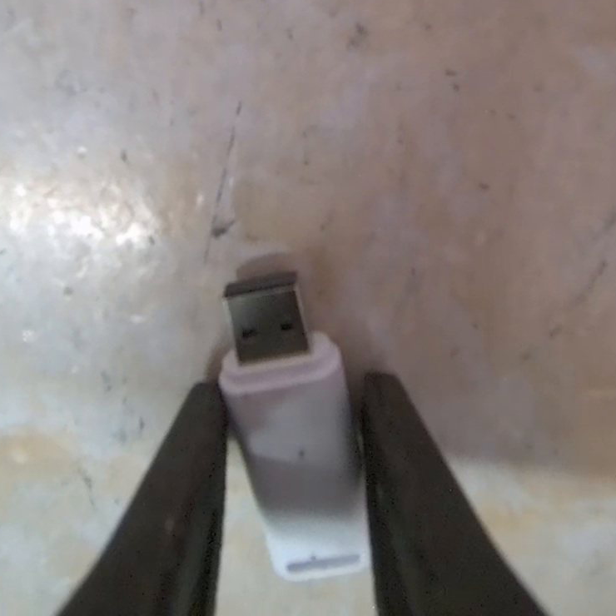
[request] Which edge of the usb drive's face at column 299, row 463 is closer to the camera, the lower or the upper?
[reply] The upper edge
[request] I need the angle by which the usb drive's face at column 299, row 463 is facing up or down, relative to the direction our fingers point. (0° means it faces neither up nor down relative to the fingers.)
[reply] 11 degrees up
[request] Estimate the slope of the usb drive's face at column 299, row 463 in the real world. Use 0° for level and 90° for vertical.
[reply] 2 degrees
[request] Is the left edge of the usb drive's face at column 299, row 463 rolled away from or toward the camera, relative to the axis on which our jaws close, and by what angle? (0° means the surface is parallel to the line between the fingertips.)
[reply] 1 degree toward the camera
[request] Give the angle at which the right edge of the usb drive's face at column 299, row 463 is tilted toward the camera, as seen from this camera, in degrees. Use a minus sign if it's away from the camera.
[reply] -3
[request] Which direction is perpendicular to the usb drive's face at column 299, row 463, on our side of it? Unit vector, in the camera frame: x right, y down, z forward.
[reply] x=0.05, y=0.56, z=-0.83
